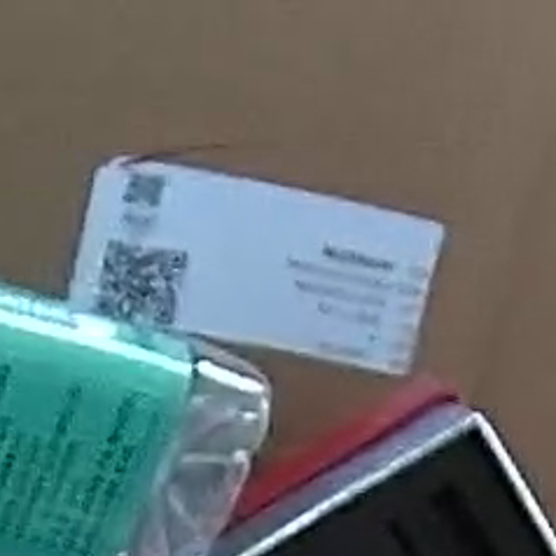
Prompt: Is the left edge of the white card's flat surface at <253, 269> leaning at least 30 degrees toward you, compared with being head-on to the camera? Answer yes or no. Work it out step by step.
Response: Normal (right, down, forward): x=0.26, y=0.00, z=-0.96
Result: no

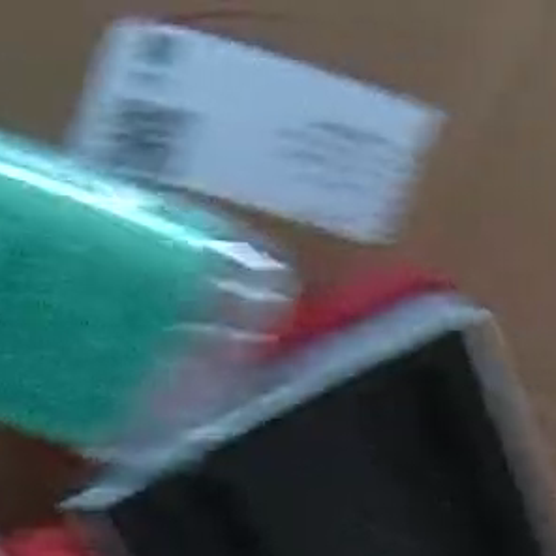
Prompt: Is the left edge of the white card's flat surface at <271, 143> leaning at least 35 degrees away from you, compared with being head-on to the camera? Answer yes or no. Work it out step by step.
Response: Normal (right, down, forward): x=0.36, y=0.18, z=-0.92
Result: no

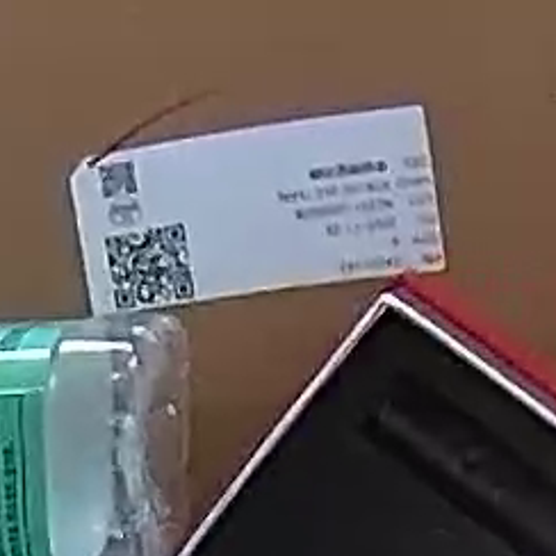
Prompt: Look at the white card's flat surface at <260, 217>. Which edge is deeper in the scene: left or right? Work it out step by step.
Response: Normal (right, down, forward): x=-0.20, y=-0.01, z=-0.98
Result: the left edge

